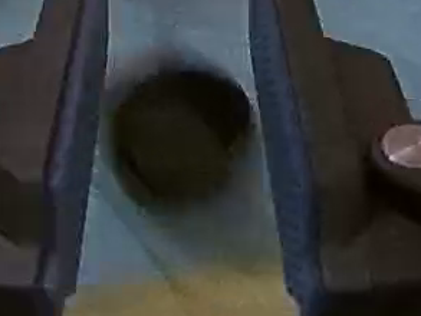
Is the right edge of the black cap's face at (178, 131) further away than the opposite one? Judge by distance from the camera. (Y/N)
Y
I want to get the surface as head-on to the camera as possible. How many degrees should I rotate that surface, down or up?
Turn it down by 6 degrees.
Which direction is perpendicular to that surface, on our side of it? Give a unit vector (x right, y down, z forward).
x=0.22, y=-0.07, z=-0.97
